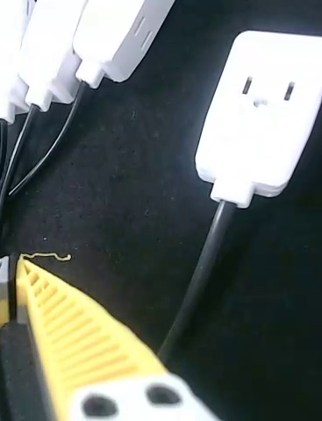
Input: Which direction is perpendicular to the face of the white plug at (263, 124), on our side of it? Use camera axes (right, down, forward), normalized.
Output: (-0.08, -0.08, -0.99)
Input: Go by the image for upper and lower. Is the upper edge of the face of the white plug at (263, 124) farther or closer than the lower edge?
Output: farther
